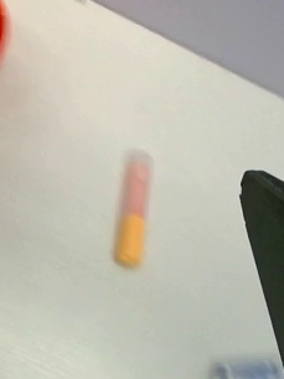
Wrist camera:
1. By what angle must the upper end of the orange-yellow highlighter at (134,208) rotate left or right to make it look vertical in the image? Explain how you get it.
Ends: upper (140,152); lower (127,266)
Result: turn it left by 6 degrees
